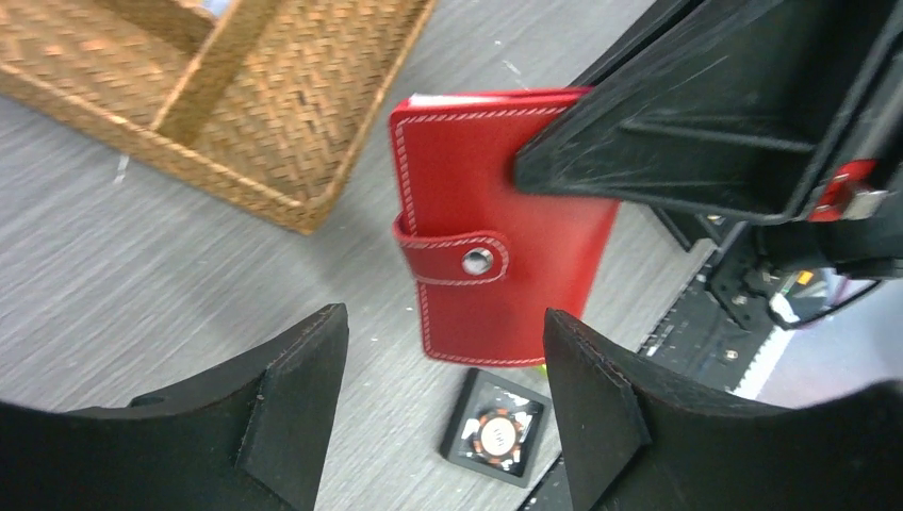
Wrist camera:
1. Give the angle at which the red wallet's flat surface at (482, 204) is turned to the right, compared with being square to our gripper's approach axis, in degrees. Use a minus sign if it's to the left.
-5
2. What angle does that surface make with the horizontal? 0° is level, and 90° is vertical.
49°
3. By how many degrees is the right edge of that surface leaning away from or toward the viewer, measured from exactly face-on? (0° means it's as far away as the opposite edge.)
toward the viewer by 1°
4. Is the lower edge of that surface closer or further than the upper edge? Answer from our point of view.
further
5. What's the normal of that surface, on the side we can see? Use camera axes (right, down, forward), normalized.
x=-0.08, y=0.57, z=-0.82
